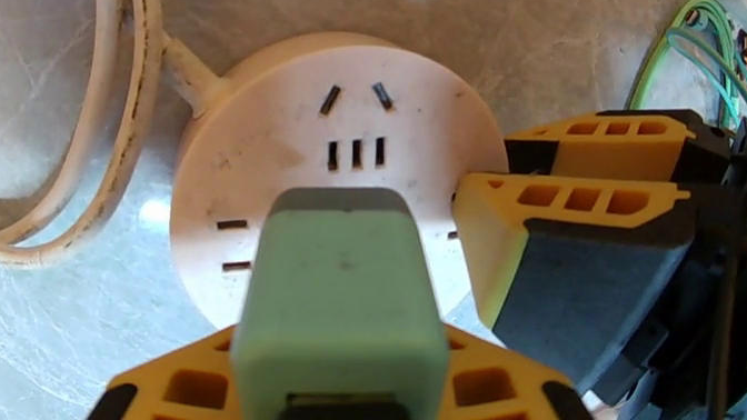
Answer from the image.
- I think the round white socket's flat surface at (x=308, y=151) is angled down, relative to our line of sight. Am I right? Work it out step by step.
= Normal (right, down, forward): [0.33, 0.44, -0.83]
Result: yes
